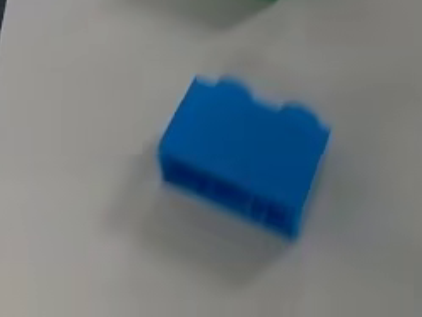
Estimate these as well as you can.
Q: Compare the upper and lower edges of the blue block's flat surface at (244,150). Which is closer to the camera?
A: Lower.
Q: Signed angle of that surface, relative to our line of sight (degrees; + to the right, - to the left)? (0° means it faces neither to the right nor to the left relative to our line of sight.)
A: -1
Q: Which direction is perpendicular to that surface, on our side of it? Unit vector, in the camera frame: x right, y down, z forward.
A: (-0.06, -0.39, -0.92)
